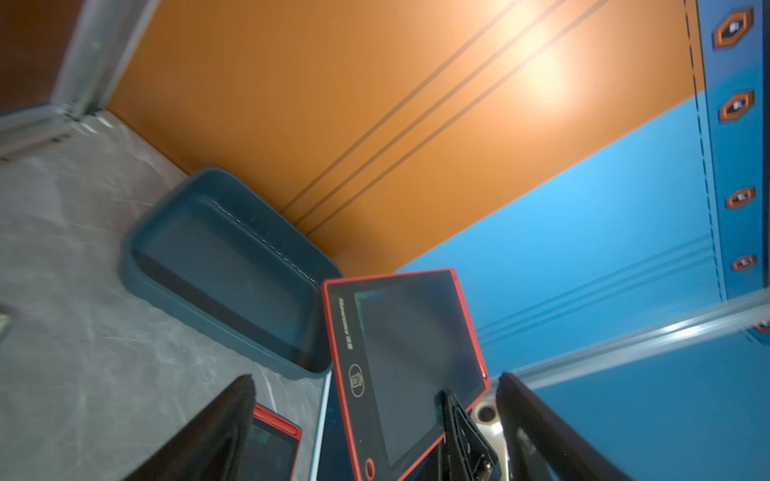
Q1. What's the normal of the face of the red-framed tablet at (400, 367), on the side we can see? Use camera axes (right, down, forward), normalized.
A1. x=0.66, y=-0.37, z=-0.65

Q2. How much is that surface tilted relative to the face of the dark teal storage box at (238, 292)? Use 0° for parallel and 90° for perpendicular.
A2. 17 deg.

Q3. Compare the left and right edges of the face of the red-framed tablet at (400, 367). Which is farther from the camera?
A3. The right edge.

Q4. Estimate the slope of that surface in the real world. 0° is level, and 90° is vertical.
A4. 17 deg.

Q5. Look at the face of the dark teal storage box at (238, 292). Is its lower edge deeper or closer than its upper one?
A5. Closer.

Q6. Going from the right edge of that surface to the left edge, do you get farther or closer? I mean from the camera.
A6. Closer.

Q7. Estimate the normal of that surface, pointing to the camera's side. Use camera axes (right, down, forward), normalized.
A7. x=0.79, y=-0.47, z=-0.40

